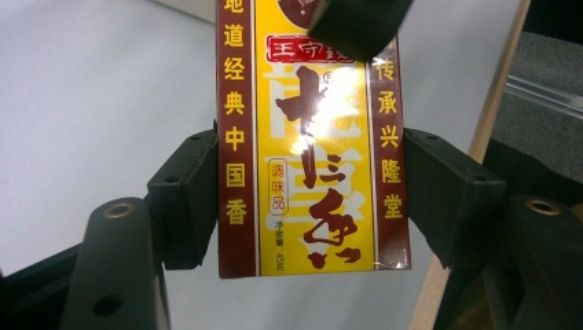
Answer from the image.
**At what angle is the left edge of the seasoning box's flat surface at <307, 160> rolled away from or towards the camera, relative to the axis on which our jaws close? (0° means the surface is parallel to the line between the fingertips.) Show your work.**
Normal (right, down, forward): x=0.11, y=-0.09, z=-0.99
Line between the fingertips: x=1.00, y=0.00, z=0.00
Result: Towards the camera by 6 degrees

